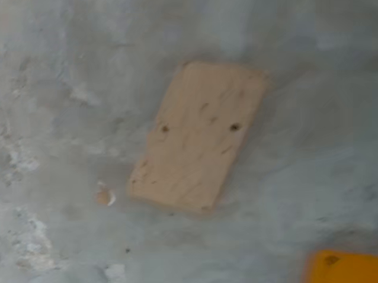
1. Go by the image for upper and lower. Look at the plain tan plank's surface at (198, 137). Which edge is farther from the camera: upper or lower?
Upper
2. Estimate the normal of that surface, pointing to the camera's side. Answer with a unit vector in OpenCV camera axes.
[0.09, -0.27, -0.96]
